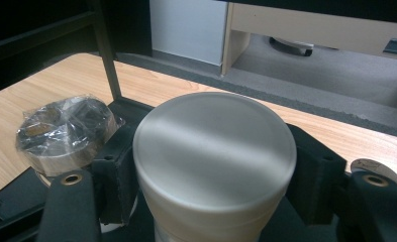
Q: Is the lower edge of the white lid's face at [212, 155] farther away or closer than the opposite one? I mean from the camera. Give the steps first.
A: Normal (right, down, forward): [-0.01, -0.71, -0.70]
Result: Closer
